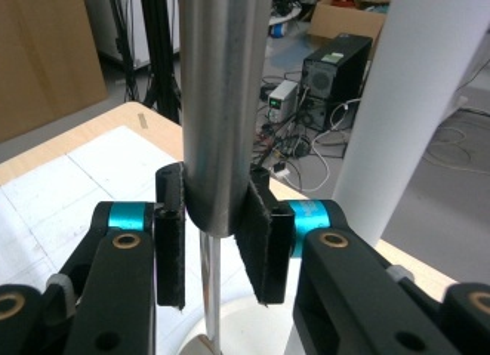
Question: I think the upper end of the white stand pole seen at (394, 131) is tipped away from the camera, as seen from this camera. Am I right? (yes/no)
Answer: No

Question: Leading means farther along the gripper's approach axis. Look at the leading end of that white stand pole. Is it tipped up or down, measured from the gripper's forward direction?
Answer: Down

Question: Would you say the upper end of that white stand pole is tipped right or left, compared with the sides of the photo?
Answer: Right

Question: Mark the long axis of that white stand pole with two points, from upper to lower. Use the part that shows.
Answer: (451, 0) and (349, 236)

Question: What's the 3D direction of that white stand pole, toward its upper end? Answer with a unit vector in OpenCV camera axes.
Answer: (0.07, -0.76, -0.64)

